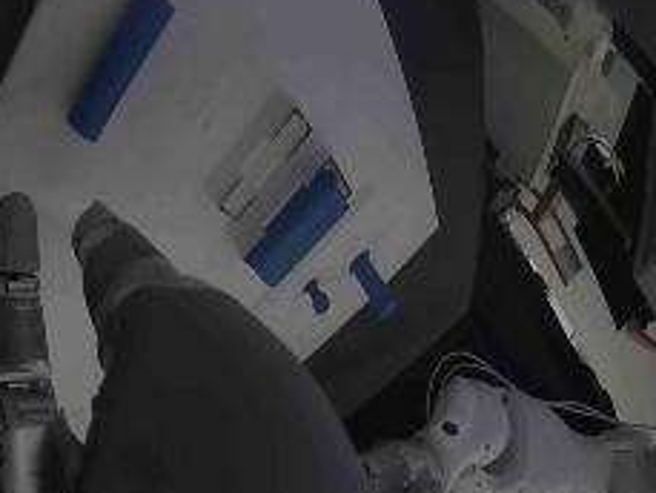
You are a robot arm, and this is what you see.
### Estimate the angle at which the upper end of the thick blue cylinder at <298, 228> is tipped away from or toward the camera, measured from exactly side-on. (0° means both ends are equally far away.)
7° toward.

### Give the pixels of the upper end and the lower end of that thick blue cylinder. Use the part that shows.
<340, 180> and <256, 275>

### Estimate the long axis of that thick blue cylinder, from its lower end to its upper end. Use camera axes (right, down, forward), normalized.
x=0.76, y=-0.64, z=-0.08

